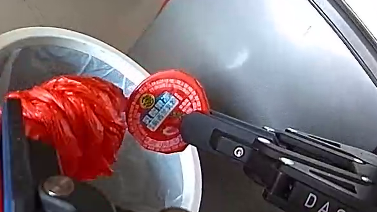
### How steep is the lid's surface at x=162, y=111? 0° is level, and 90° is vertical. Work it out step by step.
Normal (right, down, forward): [0.17, 0.25, -0.95]
Up: [0.64, -0.56, -0.53]
Result: 62 degrees

